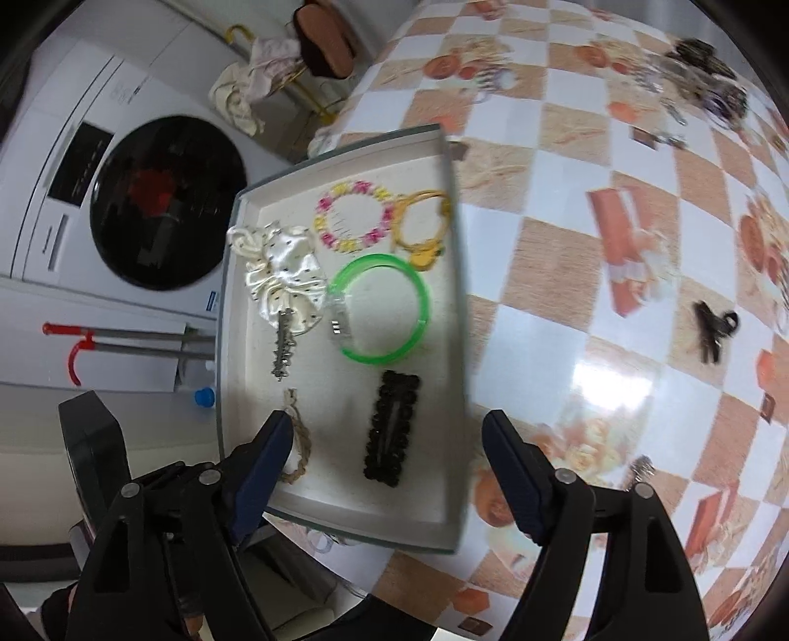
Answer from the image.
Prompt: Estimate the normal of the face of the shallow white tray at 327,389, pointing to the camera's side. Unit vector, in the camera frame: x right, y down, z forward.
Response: (-0.36, -0.14, -0.92)

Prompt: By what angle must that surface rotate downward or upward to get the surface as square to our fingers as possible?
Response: turn it 21 deg down

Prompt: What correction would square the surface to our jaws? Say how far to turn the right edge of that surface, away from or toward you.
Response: turn it 23 deg away from me

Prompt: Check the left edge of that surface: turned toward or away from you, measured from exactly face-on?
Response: away

